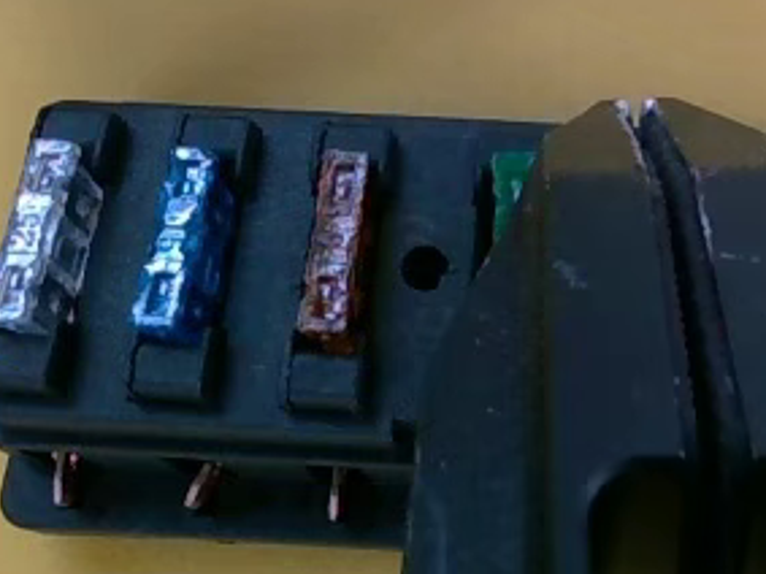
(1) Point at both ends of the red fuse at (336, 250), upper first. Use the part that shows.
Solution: (345, 151) and (327, 352)
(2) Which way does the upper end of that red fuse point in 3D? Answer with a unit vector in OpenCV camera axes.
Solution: [0.05, -0.95, 0.32]
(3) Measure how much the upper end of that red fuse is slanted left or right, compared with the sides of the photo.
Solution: 5° right.
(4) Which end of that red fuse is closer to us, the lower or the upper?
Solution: The lower end.
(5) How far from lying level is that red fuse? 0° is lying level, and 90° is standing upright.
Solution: 9°.
